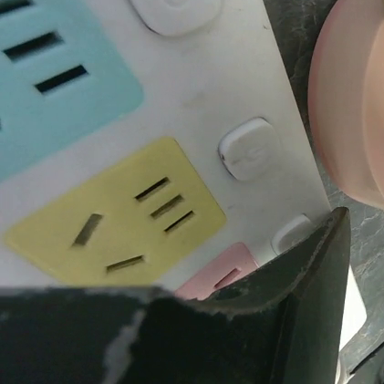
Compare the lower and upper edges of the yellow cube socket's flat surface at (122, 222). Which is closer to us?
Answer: upper
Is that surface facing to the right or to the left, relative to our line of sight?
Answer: right
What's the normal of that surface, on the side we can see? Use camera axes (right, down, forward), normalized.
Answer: [0.43, 0.48, -0.76]
